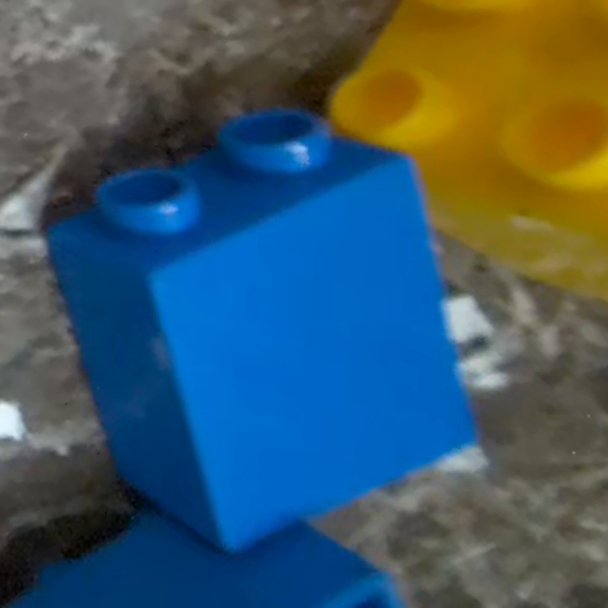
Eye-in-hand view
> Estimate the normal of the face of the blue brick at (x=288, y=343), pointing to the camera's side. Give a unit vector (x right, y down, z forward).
[0.71, 0.33, -0.63]
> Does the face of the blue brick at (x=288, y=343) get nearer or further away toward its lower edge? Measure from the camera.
further away
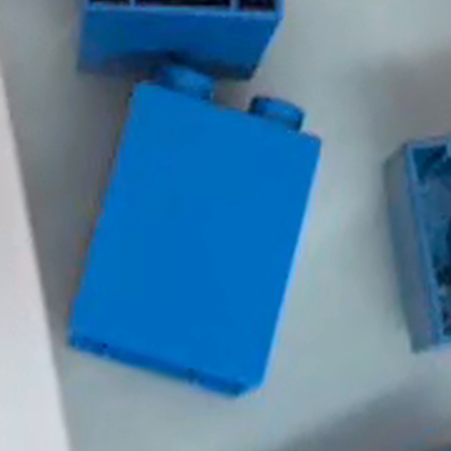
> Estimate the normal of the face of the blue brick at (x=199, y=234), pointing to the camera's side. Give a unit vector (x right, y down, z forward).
[0.11, -0.13, -0.99]
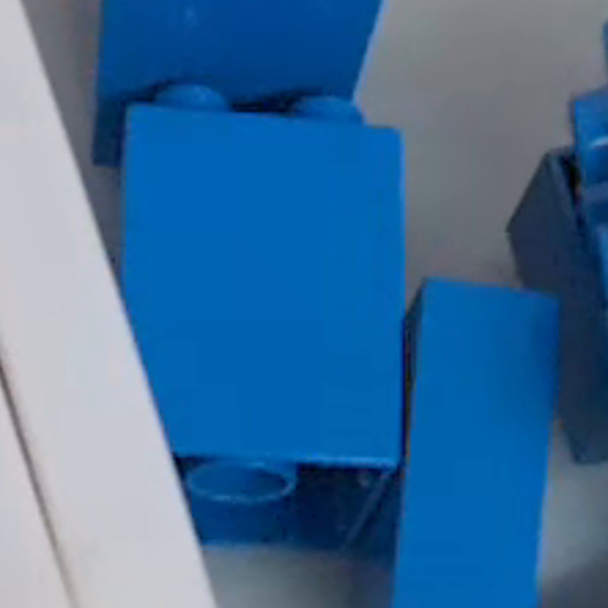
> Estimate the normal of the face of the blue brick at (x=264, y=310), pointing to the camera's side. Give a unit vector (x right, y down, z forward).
[0.13, -0.40, -0.91]
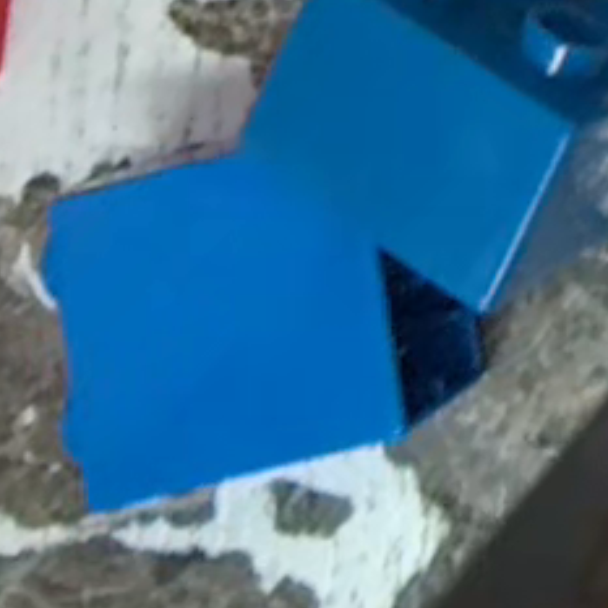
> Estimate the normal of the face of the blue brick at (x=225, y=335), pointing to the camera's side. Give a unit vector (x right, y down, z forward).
[-0.57, 0.26, -0.78]
